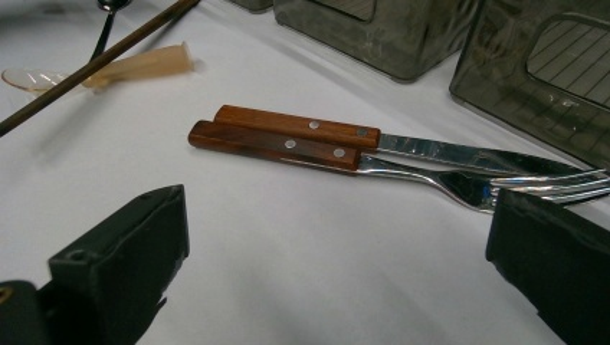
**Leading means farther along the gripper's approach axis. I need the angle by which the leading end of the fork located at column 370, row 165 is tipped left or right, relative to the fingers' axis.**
75° left

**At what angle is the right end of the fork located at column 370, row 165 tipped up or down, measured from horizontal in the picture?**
11° down

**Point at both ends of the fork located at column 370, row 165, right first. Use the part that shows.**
column 604, row 211 and column 189, row 129

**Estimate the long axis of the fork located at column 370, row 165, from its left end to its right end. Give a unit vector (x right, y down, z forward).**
x=0.96, y=0.20, z=-0.20

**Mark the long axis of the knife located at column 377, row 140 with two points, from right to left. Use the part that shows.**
column 578, row 176 and column 215, row 112

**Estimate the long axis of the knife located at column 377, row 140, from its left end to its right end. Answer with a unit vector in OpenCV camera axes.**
x=0.96, y=0.19, z=-0.18

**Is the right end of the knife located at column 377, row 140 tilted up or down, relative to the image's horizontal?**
down

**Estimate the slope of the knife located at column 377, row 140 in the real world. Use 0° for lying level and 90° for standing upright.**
3°

